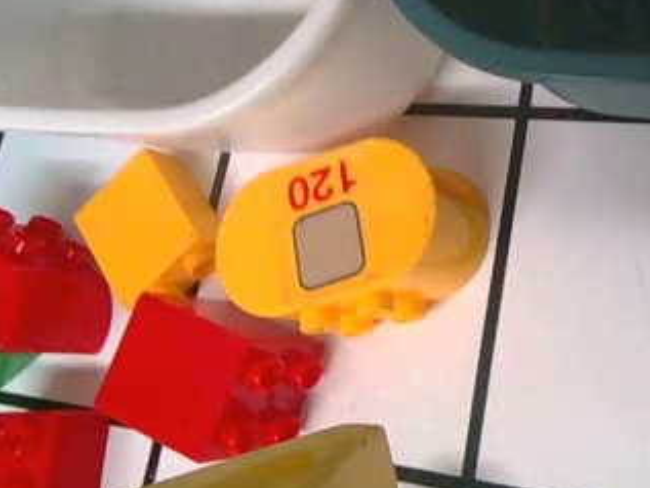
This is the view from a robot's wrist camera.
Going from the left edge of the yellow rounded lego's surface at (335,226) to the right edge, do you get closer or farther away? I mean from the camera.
Closer.

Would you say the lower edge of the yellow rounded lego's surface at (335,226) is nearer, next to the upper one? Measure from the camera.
Yes.

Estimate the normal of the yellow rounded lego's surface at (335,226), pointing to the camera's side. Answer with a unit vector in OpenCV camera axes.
[-0.58, -0.16, -0.80]

